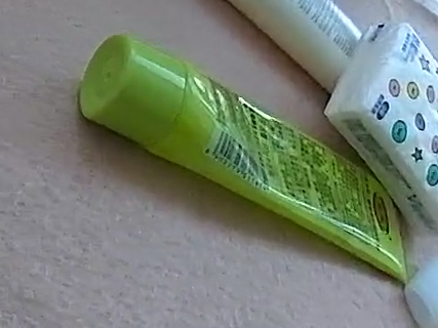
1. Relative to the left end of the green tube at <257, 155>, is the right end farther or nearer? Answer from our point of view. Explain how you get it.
Ends: right <419, 257>; left <86, 66>
Axis, left to right (right, down, forward): x=0.70, y=0.34, z=0.63
Result: farther
